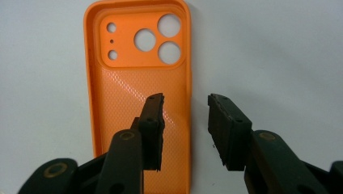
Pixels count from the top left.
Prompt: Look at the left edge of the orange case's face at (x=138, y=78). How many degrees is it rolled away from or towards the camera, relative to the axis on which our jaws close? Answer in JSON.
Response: {"direction": "away", "degrees": 7}

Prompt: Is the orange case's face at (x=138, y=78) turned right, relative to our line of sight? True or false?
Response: False

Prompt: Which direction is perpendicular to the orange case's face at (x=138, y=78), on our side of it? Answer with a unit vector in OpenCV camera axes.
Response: x=-0.11, y=0.14, z=-0.98

